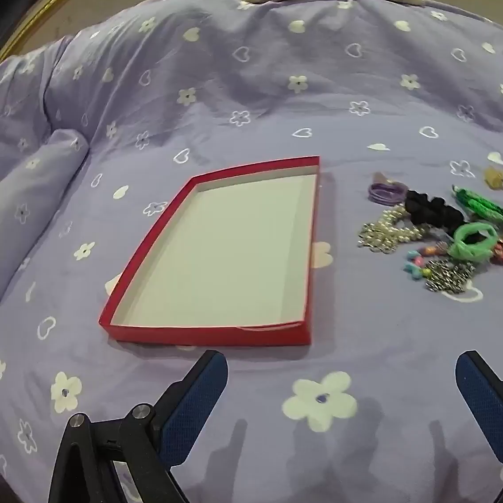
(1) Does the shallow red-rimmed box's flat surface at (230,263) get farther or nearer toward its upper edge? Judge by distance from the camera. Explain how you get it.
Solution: Normal (right, down, forward): [-0.27, -0.74, -0.61]
Result: farther
